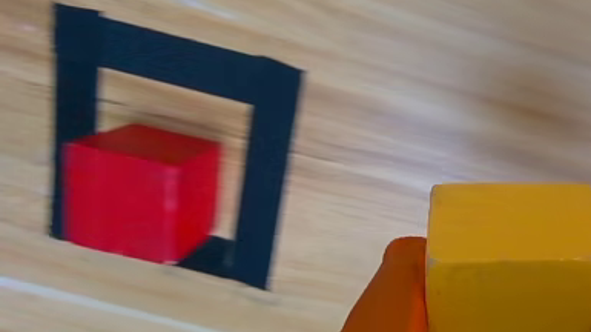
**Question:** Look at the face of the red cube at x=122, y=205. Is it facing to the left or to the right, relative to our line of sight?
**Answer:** to the left

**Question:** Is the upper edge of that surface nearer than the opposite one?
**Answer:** yes

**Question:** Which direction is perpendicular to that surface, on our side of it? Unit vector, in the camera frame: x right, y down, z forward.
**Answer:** (-0.33, 0.24, -0.91)

